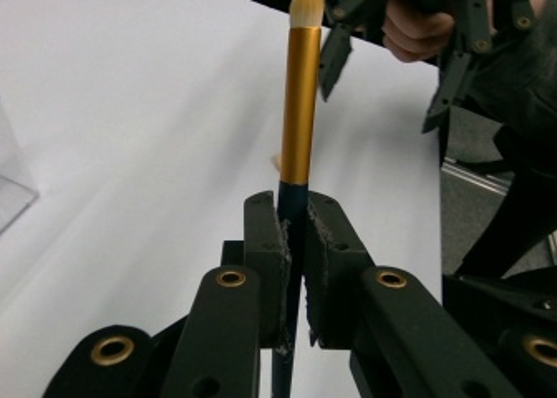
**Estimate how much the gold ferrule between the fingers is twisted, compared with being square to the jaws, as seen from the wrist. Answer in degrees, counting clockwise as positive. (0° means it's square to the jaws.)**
3

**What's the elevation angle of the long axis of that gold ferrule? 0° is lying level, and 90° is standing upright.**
47°

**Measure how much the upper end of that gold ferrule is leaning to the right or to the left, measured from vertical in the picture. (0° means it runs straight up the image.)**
To the right by 4°

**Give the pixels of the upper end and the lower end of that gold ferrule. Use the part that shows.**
(x=306, y=26) and (x=294, y=183)

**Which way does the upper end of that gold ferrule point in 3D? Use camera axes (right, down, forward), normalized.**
[0.06, -0.98, -0.19]

